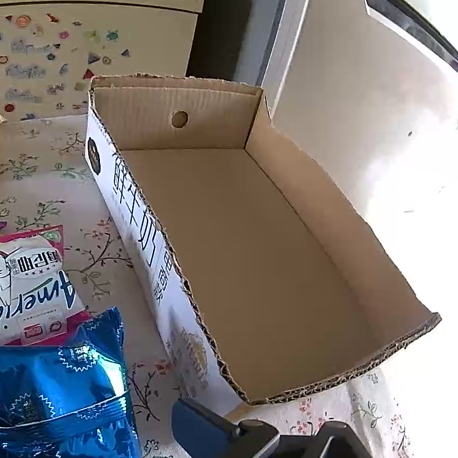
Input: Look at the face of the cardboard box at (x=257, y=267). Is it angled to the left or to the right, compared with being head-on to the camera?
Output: to the right
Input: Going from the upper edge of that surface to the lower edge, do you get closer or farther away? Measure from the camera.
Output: closer
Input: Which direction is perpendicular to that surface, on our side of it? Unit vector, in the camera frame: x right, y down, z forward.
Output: [0.33, -0.68, -0.65]
